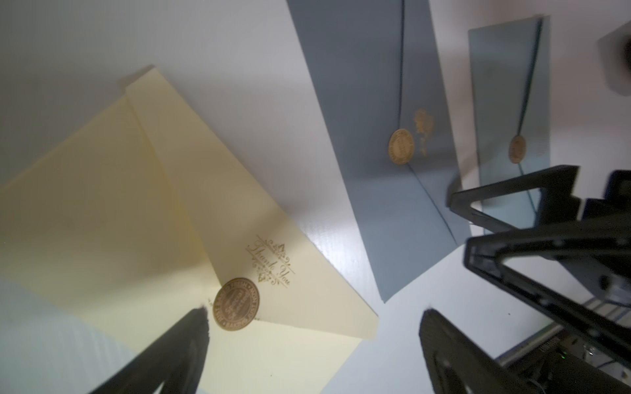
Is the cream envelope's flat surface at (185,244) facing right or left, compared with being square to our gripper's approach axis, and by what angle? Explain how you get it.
Normal (right, down, forward): [0.35, 0.15, -0.92]
Fingers: [0.00, -0.45, 0.89]
Result: right by 21 deg
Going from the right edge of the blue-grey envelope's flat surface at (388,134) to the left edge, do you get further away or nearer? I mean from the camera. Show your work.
Normal (right, down, forward): [0.36, 0.14, -0.92]
Result: nearer
